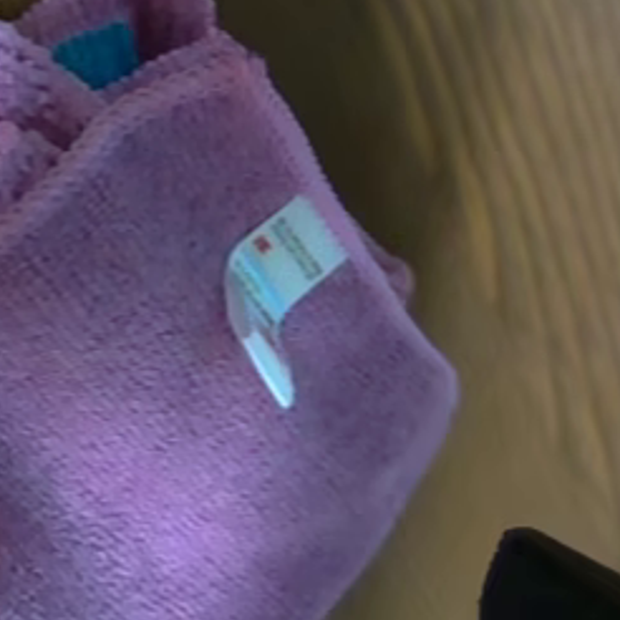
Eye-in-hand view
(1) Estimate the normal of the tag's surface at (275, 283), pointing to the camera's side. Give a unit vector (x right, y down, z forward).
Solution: x=0.64, y=0.25, z=-0.72
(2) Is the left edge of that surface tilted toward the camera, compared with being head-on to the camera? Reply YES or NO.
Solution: YES
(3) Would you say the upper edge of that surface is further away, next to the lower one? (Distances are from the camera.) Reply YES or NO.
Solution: NO
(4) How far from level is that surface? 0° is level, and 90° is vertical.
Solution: 5 degrees
